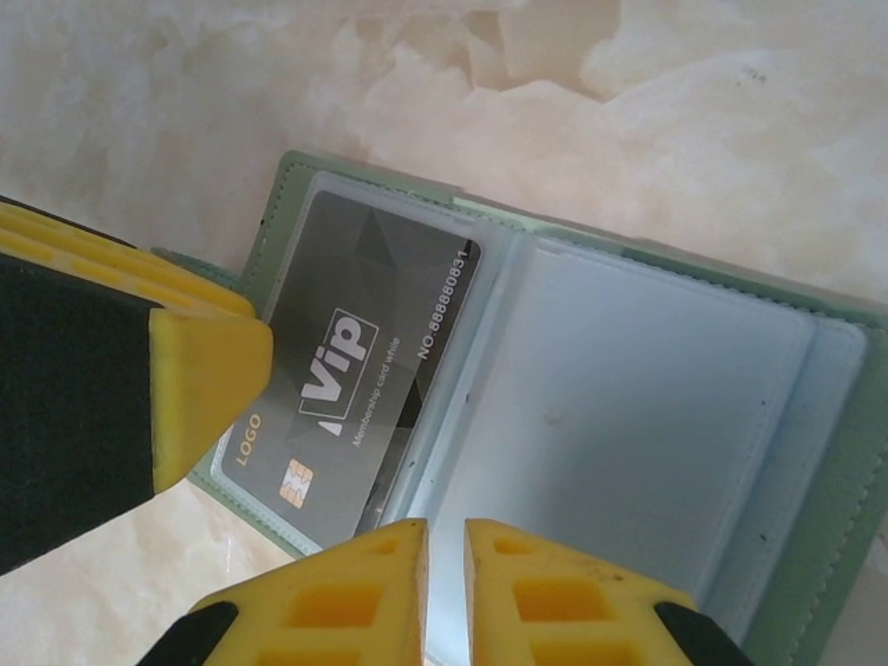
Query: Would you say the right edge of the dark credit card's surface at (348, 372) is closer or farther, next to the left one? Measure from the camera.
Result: Closer.
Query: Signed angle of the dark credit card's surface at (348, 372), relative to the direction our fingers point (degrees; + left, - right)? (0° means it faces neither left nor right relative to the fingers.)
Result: 31
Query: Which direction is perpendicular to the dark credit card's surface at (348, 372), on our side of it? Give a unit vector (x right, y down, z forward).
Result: x=-0.45, y=-0.09, z=-0.89
